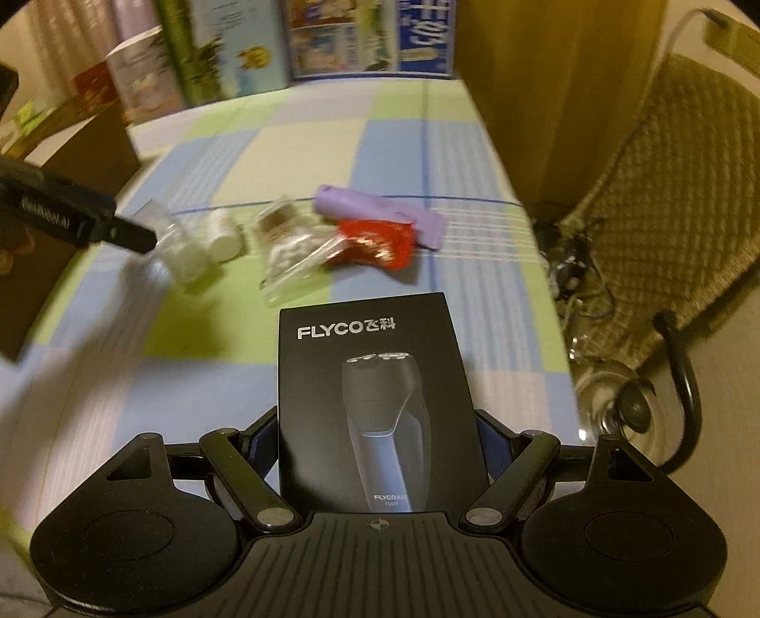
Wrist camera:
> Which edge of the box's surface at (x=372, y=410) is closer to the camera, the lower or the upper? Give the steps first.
Normal (right, down, forward): (-0.03, -0.57, -0.82)
Result: the lower edge
